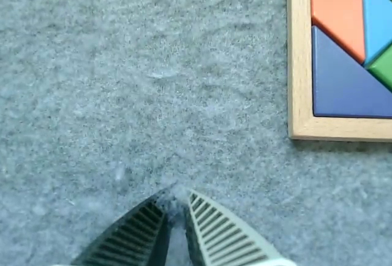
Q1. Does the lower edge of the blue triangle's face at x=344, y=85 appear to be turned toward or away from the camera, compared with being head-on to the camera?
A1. toward

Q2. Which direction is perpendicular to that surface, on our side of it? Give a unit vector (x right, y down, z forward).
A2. (-0.07, -0.24, -0.97)

